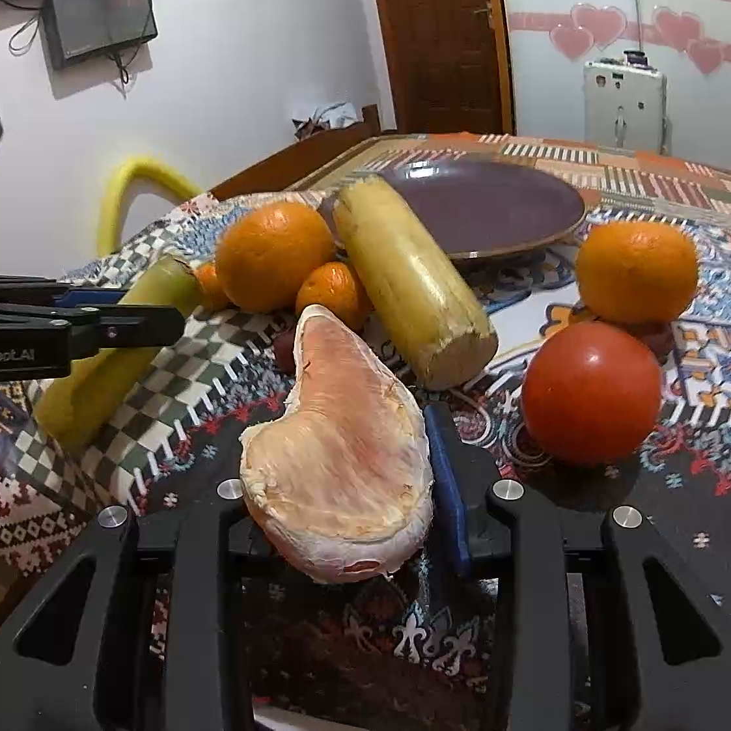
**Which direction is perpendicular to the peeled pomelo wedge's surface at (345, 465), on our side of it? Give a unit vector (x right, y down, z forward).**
[0.30, -0.79, -0.53]

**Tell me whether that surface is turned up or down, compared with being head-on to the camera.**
up

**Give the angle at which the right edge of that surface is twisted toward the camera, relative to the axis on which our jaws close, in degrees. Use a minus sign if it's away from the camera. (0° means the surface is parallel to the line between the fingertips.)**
-17

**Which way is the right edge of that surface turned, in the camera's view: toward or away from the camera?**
away from the camera

